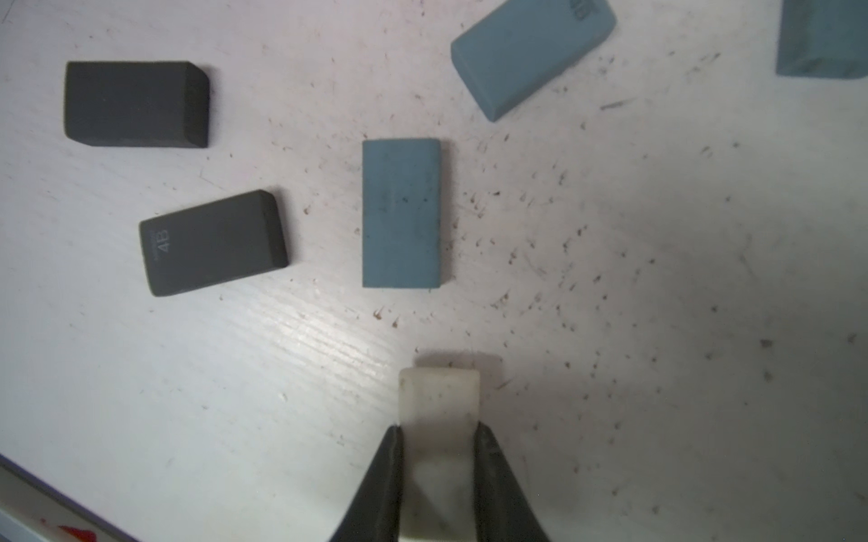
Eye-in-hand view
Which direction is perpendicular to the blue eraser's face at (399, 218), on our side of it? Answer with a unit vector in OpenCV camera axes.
x=-0.07, y=0.03, z=-1.00
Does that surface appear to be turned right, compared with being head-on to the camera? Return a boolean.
false
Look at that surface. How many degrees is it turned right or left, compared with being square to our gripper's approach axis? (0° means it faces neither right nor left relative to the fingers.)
4 deg left
